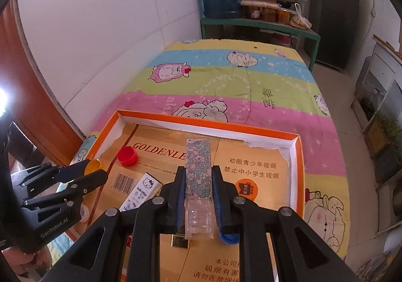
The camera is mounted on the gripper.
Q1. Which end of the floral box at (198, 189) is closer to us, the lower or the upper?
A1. Lower

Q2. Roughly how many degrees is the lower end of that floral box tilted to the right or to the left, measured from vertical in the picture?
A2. 0 degrees

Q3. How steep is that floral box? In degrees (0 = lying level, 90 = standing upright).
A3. 10 degrees

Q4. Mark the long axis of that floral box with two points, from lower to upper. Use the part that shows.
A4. (199, 240) and (198, 138)

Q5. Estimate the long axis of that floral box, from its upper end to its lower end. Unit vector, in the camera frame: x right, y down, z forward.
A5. x=0.01, y=0.90, z=-0.43

